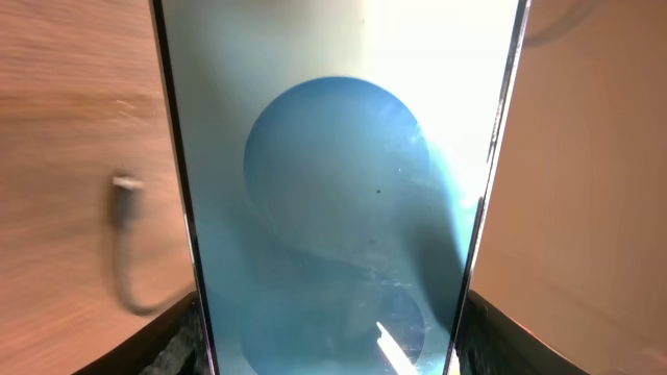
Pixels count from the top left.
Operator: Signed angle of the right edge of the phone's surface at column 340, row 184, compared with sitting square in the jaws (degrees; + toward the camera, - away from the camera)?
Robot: -3
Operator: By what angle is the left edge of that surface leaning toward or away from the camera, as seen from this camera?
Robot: 4 degrees toward the camera.
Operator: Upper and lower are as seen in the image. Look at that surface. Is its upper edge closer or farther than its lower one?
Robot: Closer.
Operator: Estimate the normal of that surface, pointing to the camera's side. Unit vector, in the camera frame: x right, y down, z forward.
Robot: x=0.05, y=0.30, z=-0.95
